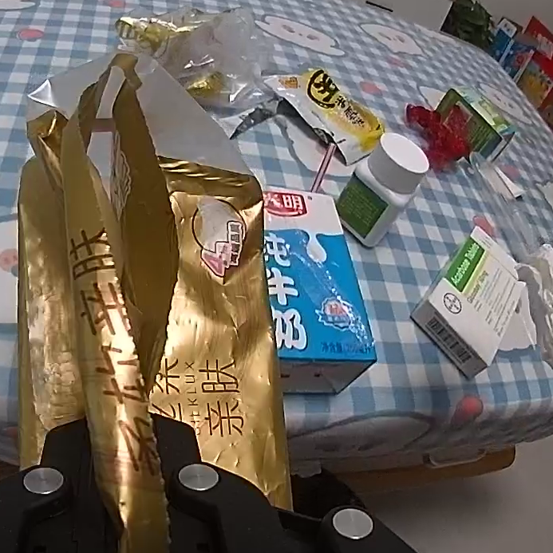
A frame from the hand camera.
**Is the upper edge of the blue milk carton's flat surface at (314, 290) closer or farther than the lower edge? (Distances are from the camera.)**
farther

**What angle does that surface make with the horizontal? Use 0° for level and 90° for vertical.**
2 degrees

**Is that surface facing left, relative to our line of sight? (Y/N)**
N

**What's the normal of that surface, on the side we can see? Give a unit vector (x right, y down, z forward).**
(0.37, -0.58, -0.73)

